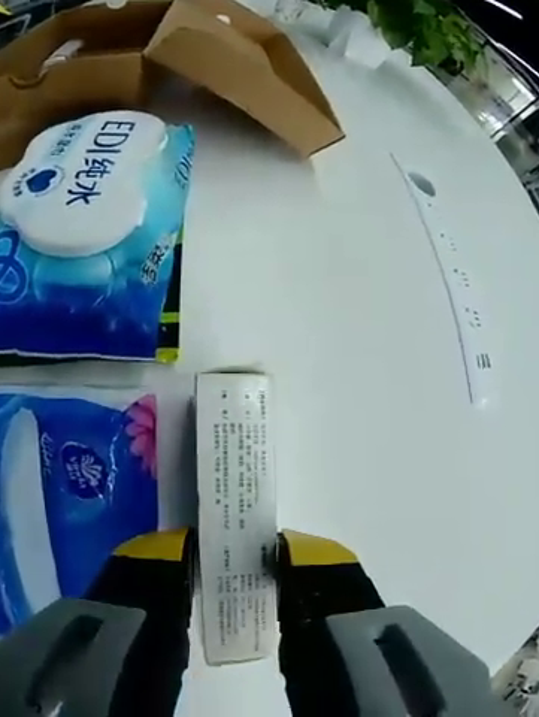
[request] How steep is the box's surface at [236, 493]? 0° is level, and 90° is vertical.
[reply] 9°
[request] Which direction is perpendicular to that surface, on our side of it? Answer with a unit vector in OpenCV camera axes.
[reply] [0.18, -0.32, -0.93]
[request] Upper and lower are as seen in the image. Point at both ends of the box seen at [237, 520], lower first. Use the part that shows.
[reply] [237, 664] and [237, 372]
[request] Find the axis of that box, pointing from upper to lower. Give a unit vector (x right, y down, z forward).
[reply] [0.03, 0.95, -0.32]
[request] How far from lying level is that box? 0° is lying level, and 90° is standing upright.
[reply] 4°
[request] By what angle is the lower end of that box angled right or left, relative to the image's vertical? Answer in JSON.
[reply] {"direction": "none", "degrees": 0}
